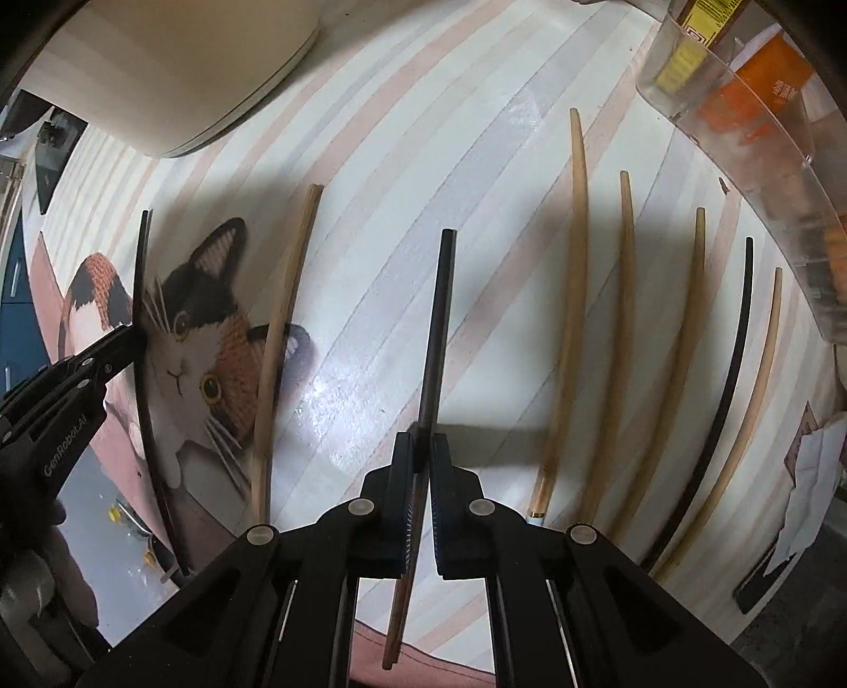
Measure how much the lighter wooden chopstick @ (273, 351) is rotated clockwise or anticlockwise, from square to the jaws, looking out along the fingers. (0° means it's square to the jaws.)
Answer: 14 degrees clockwise
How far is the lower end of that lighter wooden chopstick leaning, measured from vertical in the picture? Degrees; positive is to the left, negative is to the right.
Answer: 10
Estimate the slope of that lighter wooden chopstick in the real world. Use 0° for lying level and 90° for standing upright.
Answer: 0 degrees
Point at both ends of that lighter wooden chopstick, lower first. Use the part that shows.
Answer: (258, 523) and (317, 184)
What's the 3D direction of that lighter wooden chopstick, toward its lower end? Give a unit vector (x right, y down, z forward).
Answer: [-0.24, 0.97, 0.05]
